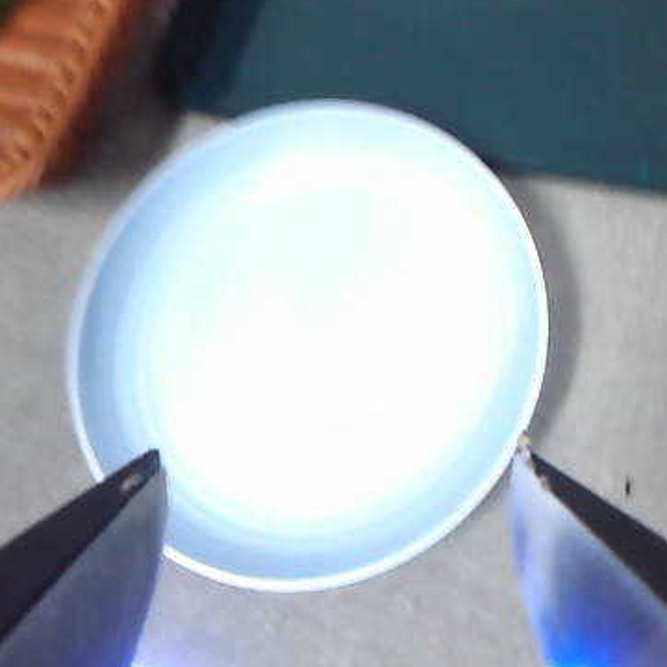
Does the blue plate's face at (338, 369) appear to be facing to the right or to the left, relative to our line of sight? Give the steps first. Normal (right, down, forward): [-0.28, -0.26, -0.92]
Result: Left
